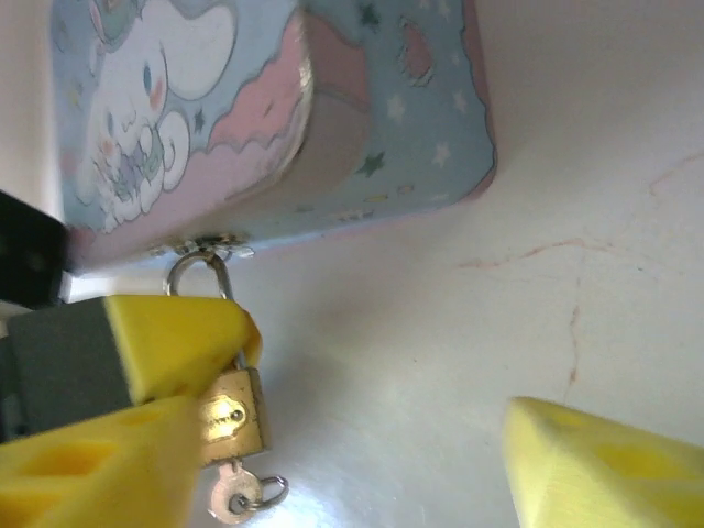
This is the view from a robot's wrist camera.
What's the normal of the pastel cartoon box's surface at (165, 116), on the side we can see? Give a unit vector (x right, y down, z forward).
x=-0.69, y=0.05, z=-0.73
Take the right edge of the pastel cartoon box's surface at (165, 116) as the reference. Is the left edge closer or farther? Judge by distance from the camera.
farther
